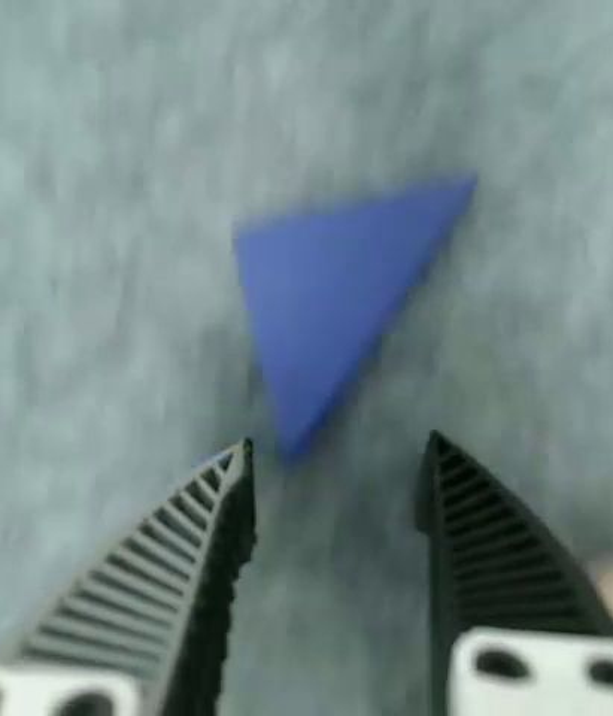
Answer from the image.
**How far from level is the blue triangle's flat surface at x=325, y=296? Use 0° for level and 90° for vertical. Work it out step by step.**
Normal (right, down, forward): x=-0.10, y=-0.09, z=-0.99
Up: x=-0.14, y=-0.14, z=-0.98
Result: 4°

